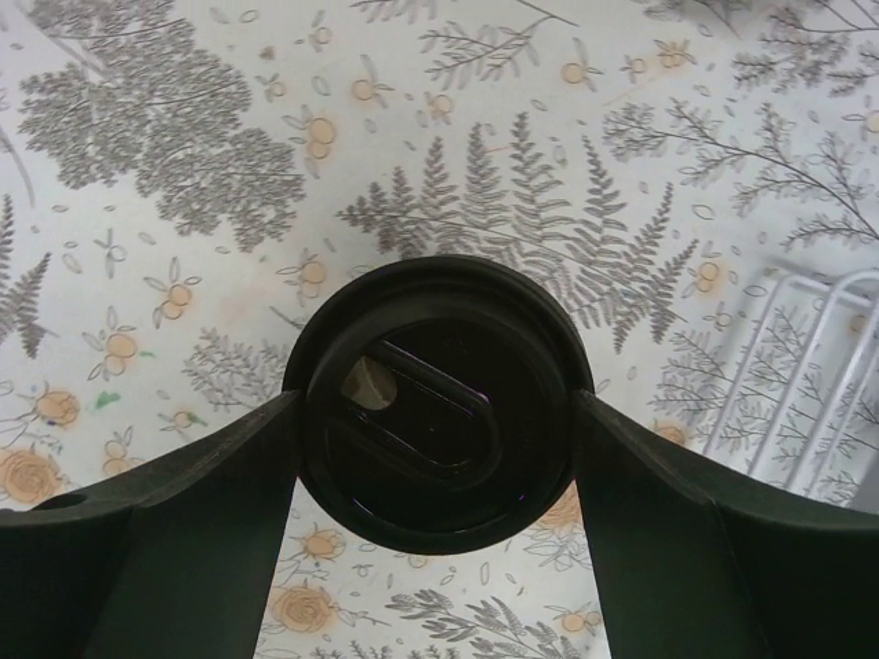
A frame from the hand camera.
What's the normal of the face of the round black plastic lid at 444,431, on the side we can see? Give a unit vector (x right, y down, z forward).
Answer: (-0.08, 0.20, -0.98)
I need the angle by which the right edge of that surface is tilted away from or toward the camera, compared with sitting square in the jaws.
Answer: toward the camera by 4 degrees
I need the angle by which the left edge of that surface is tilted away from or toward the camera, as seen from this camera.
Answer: away from the camera by 5 degrees
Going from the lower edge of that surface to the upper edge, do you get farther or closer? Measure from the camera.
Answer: closer
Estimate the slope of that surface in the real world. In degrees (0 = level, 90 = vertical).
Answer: 6 degrees
